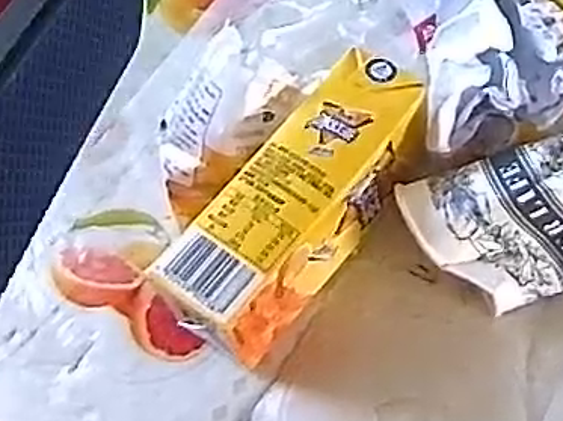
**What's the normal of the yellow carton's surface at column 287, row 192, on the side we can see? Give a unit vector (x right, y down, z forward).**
[-0.09, -0.41, -0.91]

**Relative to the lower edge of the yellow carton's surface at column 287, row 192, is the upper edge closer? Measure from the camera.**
No.

